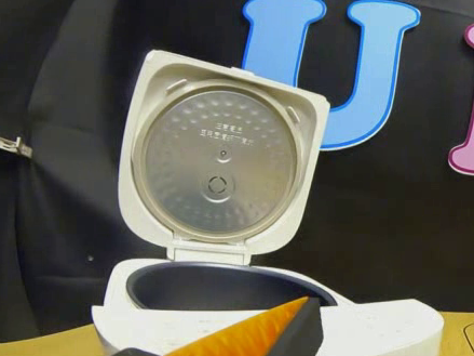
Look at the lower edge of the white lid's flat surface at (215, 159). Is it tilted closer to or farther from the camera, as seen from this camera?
farther
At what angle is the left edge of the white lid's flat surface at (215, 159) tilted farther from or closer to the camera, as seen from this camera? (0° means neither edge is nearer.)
13° closer
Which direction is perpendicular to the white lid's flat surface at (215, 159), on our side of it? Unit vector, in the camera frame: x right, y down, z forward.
(0.29, 0.22, -0.93)
